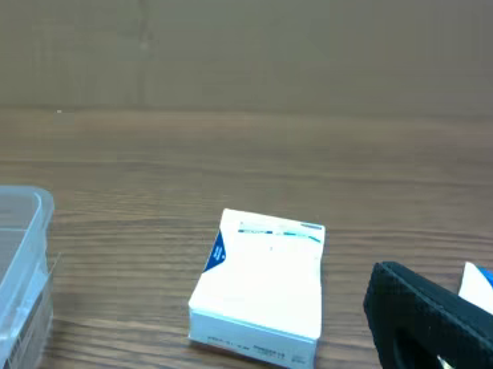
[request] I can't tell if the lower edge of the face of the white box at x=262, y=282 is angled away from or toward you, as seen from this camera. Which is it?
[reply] toward
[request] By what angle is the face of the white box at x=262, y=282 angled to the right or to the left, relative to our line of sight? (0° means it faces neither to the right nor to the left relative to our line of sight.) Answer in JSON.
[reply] {"direction": "right", "degrees": 6}
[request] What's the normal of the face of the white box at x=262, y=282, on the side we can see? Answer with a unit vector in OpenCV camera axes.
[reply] (0.04, -0.83, -0.55)
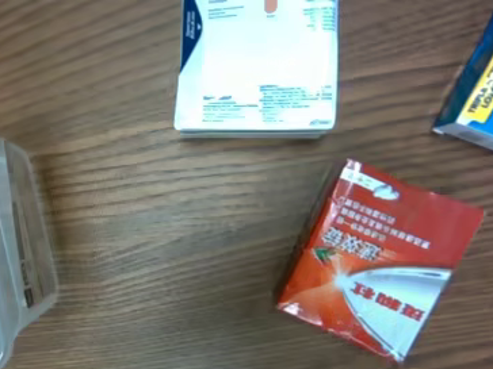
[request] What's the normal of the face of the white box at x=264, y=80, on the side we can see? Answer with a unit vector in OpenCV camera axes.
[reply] (0.02, -0.04, -1.00)
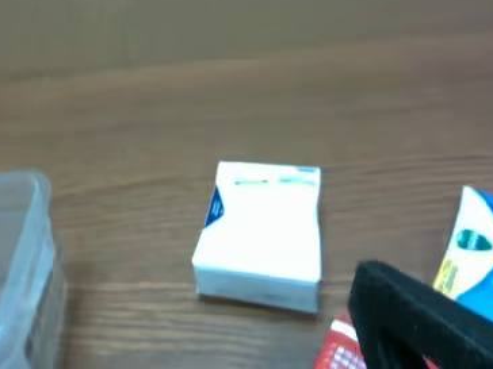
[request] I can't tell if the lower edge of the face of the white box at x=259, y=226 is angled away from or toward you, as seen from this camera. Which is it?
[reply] toward
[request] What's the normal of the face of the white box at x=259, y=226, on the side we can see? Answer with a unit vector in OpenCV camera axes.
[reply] (-0.05, -0.74, -0.67)
